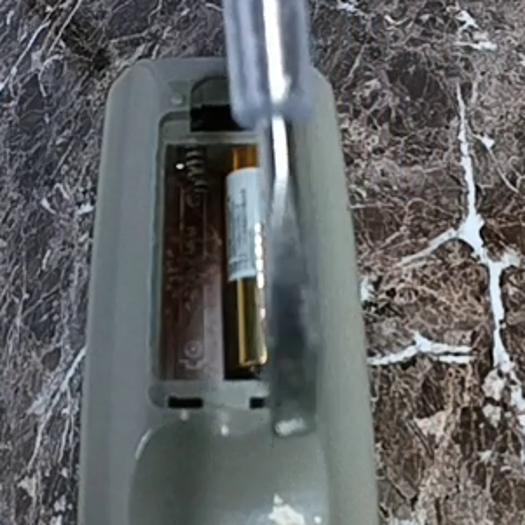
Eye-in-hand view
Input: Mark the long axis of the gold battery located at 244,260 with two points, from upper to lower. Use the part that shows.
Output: 243,145 and 245,375
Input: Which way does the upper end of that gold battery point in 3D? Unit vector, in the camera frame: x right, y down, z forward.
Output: [-0.02, -0.90, 0.44]
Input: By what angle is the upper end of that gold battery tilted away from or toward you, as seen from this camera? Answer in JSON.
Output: {"direction": "away", "degrees": 28}
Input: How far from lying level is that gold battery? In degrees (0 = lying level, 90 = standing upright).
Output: 1°
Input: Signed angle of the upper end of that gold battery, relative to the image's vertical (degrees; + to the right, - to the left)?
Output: 0
